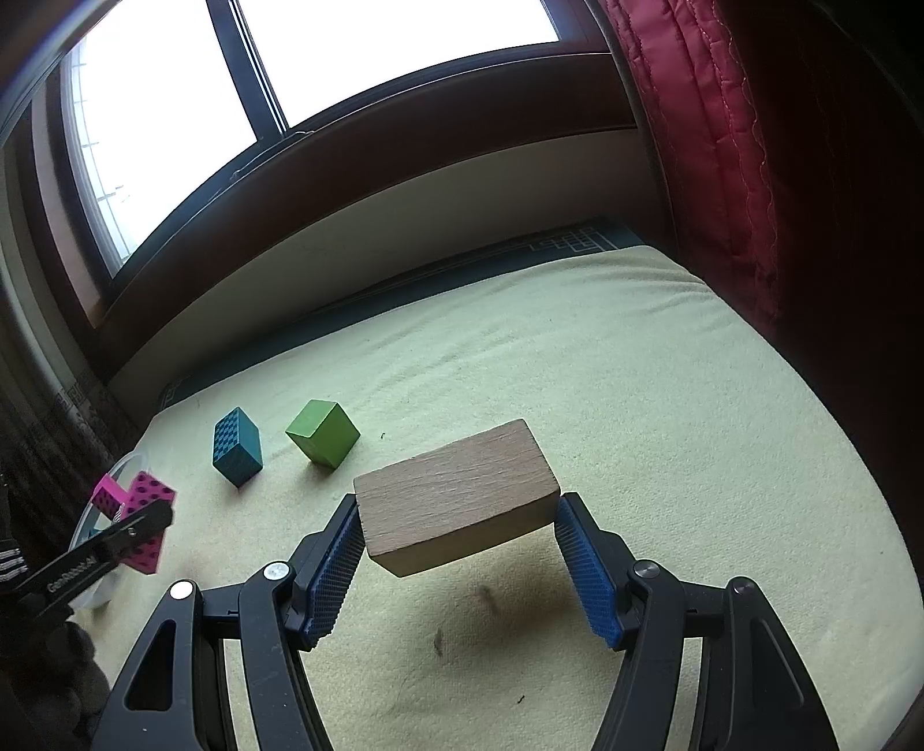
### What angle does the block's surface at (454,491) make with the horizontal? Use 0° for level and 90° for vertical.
14 deg

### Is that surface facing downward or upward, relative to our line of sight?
up

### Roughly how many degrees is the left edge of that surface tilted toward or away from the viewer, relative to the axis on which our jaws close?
8 deg away

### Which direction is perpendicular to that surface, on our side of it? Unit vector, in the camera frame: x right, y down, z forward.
[-0.14, -0.68, -0.72]

